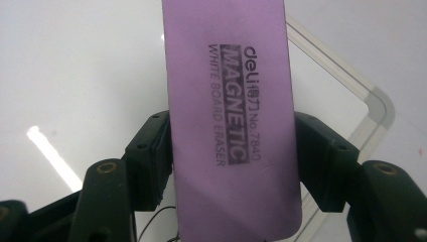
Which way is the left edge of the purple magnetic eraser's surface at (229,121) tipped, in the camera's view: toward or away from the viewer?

Toward.

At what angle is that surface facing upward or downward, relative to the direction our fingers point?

16 deg up.

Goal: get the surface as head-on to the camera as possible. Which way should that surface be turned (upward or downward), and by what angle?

Turn it 1 deg up.

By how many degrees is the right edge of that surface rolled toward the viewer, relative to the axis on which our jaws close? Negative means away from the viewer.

-5

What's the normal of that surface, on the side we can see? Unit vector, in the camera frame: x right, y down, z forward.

(0.10, 0.02, -0.99)

